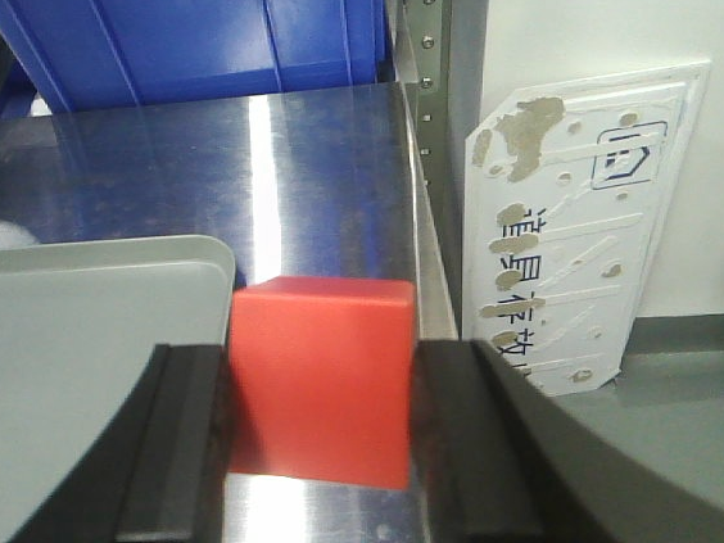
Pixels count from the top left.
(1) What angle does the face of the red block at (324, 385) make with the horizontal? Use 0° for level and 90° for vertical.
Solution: 52 deg
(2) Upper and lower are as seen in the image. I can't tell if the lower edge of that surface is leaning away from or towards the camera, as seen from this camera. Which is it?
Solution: Away
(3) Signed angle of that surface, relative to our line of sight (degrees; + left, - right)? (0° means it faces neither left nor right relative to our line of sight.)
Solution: 9
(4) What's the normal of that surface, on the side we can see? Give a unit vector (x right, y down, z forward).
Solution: x=-0.09, y=0.14, z=-0.99
